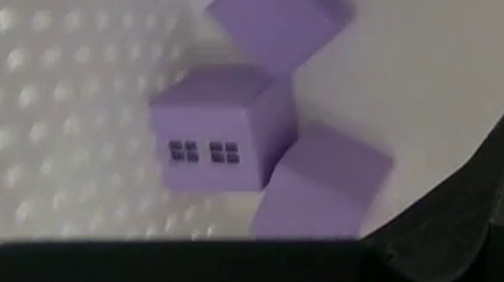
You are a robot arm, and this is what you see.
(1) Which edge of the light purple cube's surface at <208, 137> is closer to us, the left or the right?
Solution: right
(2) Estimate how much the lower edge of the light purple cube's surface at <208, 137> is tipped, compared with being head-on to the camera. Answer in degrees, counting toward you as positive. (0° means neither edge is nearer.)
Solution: -35
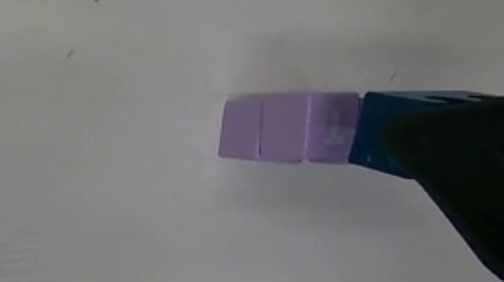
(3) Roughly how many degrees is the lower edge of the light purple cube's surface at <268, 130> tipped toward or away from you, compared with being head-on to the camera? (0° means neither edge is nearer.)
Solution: 3° toward
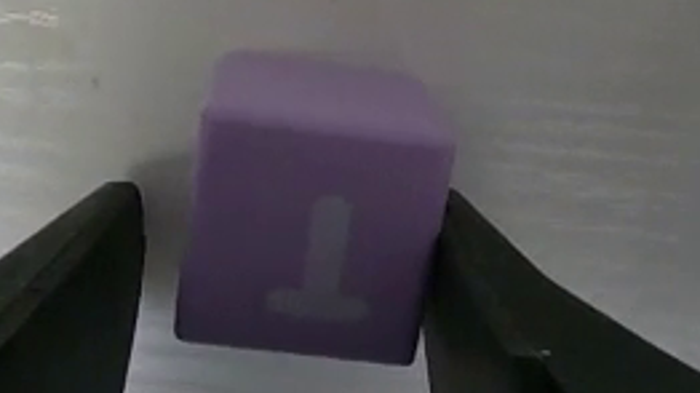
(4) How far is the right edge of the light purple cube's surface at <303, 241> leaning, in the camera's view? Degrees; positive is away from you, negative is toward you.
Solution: 2
